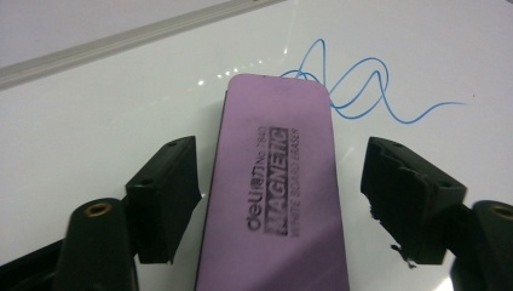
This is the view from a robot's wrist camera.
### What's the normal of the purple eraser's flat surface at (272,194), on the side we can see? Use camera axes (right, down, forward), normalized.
(0.08, -0.53, -0.84)

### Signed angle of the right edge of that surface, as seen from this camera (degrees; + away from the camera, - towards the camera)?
8

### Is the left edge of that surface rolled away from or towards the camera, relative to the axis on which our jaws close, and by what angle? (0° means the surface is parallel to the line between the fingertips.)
4° towards.

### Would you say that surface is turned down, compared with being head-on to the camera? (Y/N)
N

